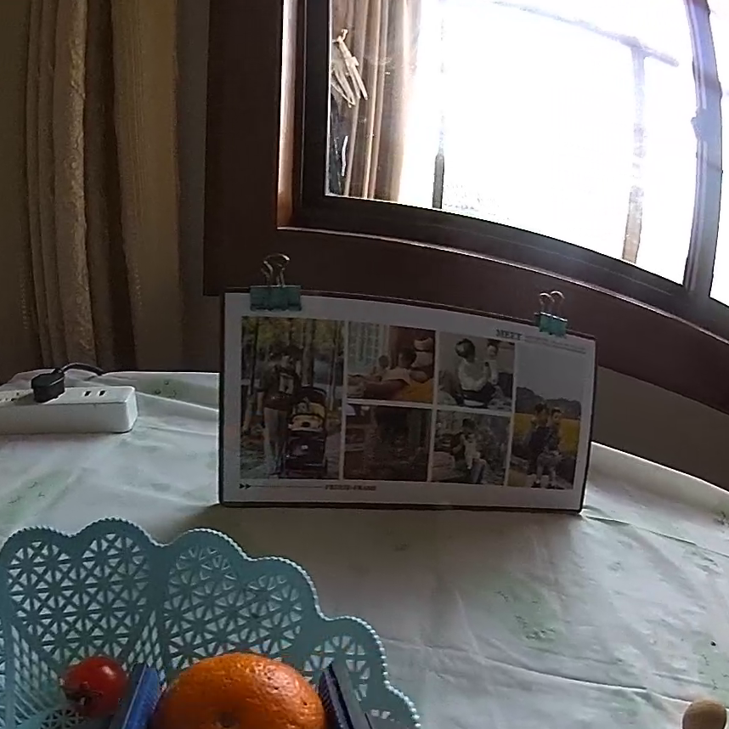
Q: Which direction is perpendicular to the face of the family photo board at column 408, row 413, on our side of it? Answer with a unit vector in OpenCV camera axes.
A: x=0.27, y=-0.02, z=-0.96
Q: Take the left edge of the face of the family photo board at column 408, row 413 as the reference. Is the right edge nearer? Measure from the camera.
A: no
